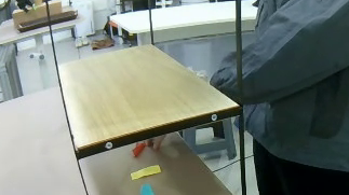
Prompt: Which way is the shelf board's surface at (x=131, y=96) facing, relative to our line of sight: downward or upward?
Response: up

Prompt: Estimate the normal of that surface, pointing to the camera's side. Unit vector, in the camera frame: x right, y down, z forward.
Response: x=-0.09, y=-0.93, z=-0.36

